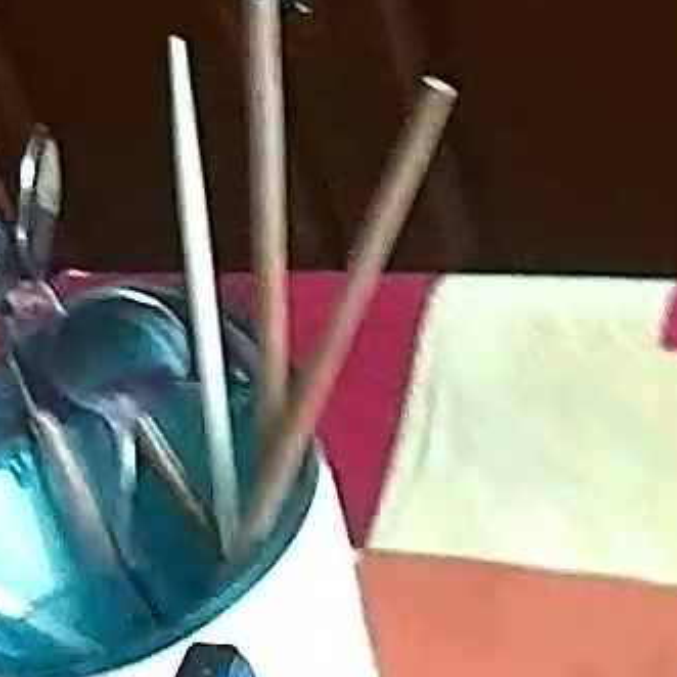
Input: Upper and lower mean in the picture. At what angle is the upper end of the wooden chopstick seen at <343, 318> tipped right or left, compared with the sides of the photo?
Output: Right by 23 deg
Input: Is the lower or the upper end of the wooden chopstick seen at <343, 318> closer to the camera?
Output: The upper end
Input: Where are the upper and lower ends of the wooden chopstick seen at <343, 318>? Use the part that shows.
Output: <446, 83> and <243, 556>
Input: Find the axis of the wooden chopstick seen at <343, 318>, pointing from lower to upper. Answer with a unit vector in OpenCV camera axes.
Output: [0.35, -0.81, -0.48]
